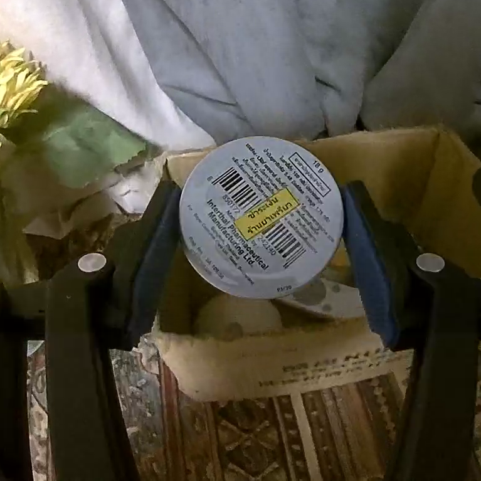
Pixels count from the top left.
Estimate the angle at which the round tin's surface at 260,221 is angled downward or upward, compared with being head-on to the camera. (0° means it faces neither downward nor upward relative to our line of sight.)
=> 5 degrees upward
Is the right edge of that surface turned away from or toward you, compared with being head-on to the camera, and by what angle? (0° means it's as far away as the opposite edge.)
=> 3 degrees away from me
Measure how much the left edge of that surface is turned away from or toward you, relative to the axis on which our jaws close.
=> 2 degrees toward me
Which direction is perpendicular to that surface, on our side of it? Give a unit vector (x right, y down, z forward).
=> [0.00, -0.03, -1.00]
